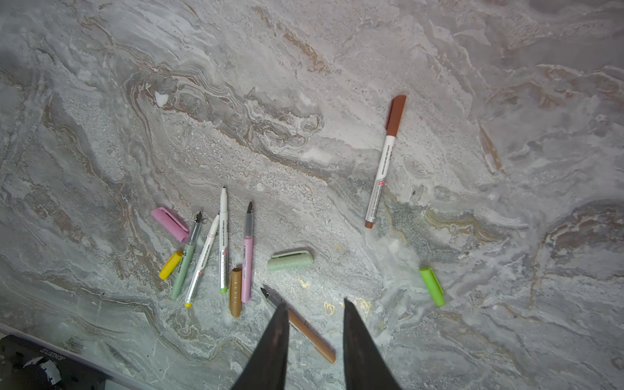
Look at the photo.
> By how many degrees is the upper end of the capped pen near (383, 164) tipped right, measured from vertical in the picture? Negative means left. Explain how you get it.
Ends: upper (400, 94); lower (367, 228)
Result: 14
